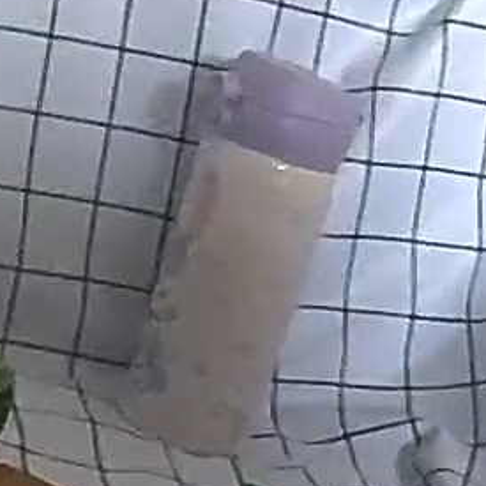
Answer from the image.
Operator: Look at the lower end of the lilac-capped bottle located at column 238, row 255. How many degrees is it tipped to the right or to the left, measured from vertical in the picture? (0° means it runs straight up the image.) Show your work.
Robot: Ends: lower column 179, row 449; upper column 294, row 62
Result: left by 17°
